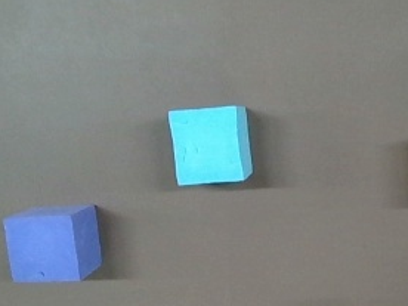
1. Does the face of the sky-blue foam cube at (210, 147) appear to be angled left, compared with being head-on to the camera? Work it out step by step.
Normal (right, down, forward): [-0.20, 0.05, -0.98]
Result: Yes
